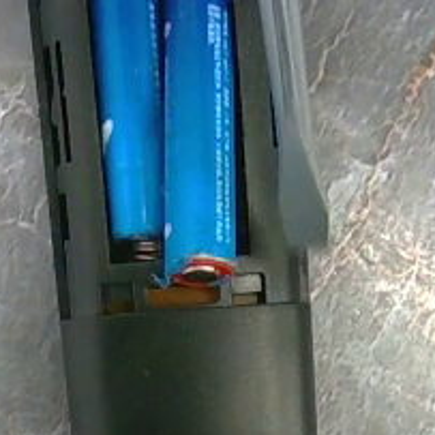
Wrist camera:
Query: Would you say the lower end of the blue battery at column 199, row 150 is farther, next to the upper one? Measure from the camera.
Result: No
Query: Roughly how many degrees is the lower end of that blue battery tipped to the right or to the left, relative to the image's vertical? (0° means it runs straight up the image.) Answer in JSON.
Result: {"direction": "right", "degrees": 2}
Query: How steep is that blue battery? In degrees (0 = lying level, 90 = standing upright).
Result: 9 degrees
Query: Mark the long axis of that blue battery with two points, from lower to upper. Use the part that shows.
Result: column 204, row 284 and column 194, row 0
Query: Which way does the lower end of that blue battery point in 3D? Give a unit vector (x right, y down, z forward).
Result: x=0.04, y=0.96, z=-0.28
